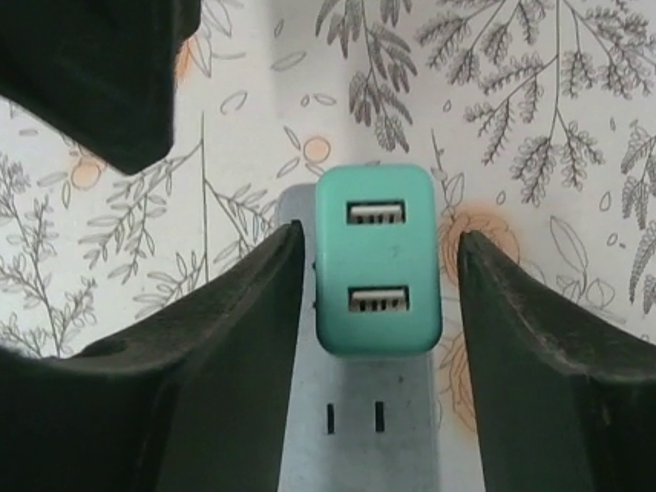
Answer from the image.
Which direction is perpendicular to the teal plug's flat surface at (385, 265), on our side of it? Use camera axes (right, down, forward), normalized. x=-0.07, y=-0.09, z=-0.99
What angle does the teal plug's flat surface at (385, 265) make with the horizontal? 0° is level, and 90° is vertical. 4°
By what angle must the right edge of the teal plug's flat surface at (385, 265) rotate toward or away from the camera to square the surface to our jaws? Turn it toward the camera by 2°
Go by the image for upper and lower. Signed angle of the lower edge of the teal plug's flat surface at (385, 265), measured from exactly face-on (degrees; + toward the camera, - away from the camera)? 3
